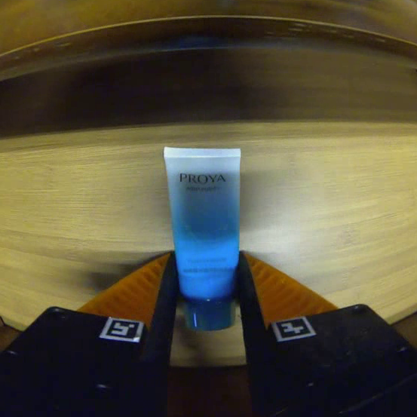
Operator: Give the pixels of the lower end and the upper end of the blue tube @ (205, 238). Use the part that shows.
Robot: (211, 329) and (200, 146)
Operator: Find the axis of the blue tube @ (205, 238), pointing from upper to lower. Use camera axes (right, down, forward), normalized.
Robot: (0.04, 0.97, 0.26)
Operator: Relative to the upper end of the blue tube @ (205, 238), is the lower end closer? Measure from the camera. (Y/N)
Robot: N
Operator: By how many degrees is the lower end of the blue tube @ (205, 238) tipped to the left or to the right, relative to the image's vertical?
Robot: right by 3 deg
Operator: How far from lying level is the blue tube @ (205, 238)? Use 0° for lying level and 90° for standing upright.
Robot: 15 deg
